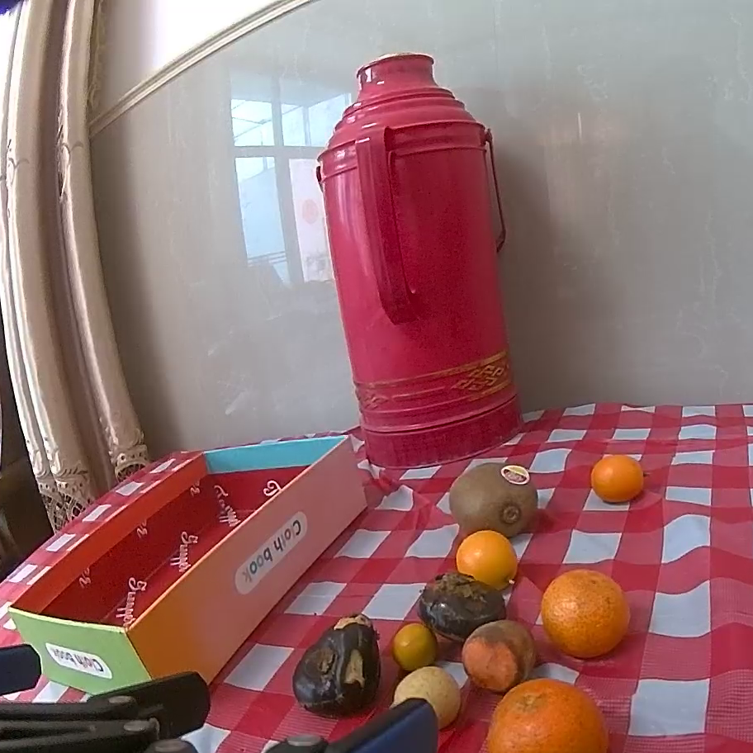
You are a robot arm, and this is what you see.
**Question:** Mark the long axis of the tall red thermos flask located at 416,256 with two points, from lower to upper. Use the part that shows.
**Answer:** 446,461 and 402,53

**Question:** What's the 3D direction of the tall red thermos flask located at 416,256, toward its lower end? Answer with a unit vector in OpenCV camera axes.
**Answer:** x=0.20, y=0.96, z=0.21

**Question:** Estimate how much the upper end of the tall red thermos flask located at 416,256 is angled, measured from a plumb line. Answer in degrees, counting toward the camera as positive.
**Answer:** 2

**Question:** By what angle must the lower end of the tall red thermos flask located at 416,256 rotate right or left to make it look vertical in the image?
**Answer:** turn it 6 deg left

